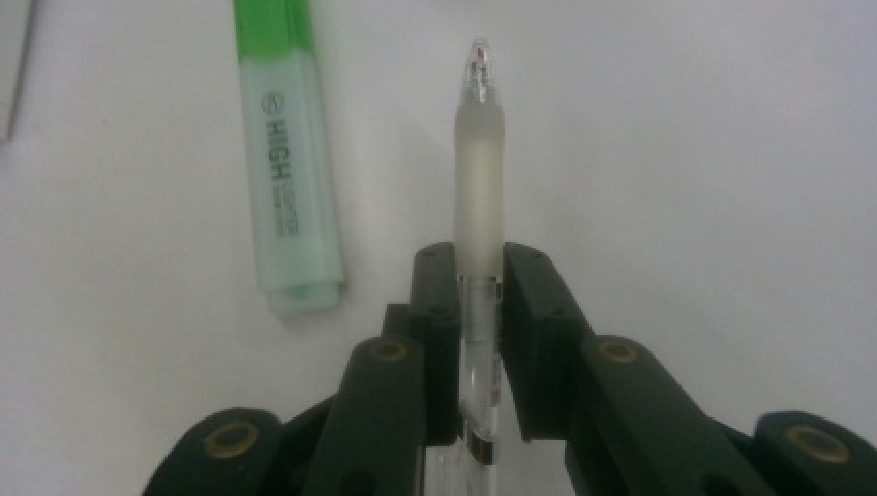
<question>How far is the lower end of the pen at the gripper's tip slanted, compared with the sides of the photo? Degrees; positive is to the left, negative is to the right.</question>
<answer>0</answer>
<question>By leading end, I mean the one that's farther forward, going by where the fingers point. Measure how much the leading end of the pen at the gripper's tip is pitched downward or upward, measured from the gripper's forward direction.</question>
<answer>72° up</answer>
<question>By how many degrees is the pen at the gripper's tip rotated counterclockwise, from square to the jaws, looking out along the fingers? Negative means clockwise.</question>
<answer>0</answer>
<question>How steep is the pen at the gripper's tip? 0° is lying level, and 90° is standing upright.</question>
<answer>7°</answer>
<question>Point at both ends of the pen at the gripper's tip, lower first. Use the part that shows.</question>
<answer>(478, 495) and (481, 40)</answer>
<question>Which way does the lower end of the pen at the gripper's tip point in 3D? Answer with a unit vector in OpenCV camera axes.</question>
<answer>[-0.01, 1.00, -0.02]</answer>
